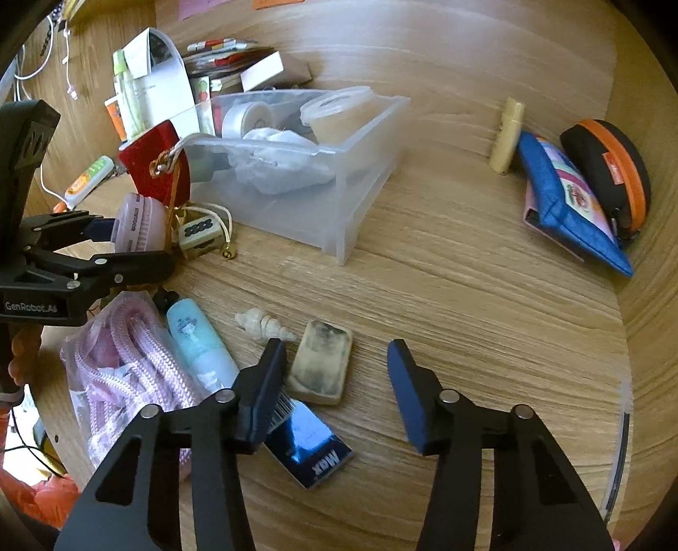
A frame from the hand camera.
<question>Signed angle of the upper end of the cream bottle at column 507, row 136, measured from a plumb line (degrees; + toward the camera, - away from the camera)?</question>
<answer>1</answer>
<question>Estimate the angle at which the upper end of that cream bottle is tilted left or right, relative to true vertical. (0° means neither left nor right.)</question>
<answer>1° left</answer>
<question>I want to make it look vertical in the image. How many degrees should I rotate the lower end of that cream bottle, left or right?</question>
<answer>Turn it 16° right</answer>
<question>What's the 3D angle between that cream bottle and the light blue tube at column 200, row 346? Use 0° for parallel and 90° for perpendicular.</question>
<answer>88°</answer>
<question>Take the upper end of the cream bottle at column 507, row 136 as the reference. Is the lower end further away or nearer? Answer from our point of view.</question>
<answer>Further away</answer>
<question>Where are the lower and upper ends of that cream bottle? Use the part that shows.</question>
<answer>column 496, row 173 and column 517, row 100</answer>
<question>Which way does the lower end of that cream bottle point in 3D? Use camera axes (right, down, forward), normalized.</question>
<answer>(0.02, 0.63, 0.78)</answer>
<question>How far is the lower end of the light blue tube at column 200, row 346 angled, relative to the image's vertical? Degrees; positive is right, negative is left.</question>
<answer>29</answer>
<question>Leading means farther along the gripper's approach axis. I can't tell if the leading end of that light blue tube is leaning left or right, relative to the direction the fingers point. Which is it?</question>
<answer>Left</answer>
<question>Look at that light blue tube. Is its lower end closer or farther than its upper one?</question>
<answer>Closer</answer>
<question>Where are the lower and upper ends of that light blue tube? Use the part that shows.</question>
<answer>column 226, row 389 and column 176, row 300</answer>
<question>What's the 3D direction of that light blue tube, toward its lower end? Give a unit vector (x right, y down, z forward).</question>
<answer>(0.69, 0.54, -0.49)</answer>
